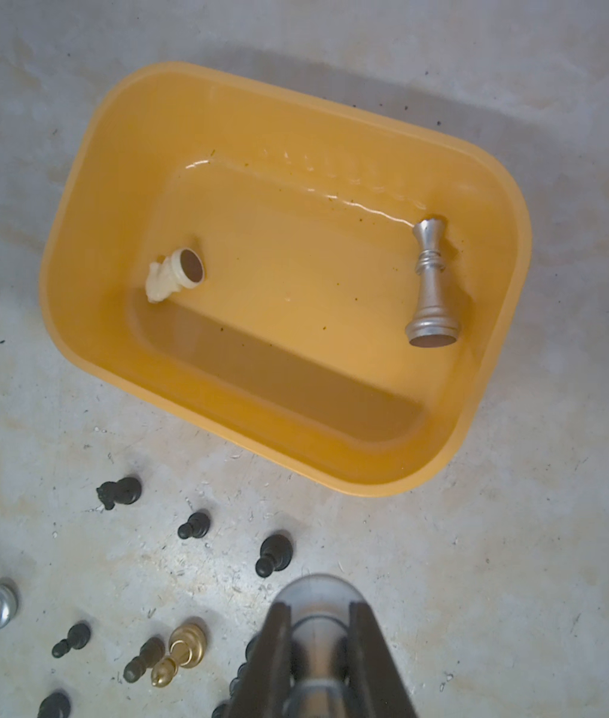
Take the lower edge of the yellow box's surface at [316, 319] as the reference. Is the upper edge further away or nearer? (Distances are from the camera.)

further away

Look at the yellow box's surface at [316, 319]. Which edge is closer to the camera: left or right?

right

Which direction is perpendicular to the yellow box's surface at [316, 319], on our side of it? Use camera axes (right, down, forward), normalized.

(-0.22, -0.09, -0.97)

